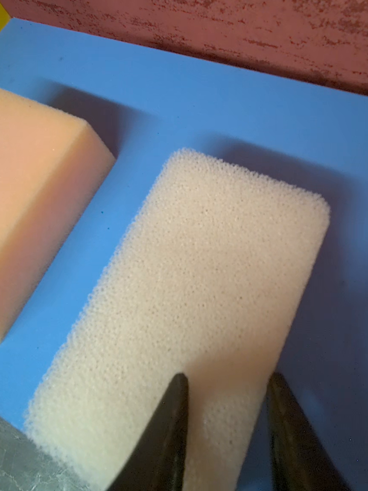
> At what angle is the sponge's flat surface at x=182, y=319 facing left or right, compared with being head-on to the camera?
16° left
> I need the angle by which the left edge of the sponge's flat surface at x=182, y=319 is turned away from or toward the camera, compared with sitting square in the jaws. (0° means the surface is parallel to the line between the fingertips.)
9° away from the camera
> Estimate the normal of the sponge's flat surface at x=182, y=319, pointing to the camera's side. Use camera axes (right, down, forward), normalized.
(-0.27, -0.34, -0.90)
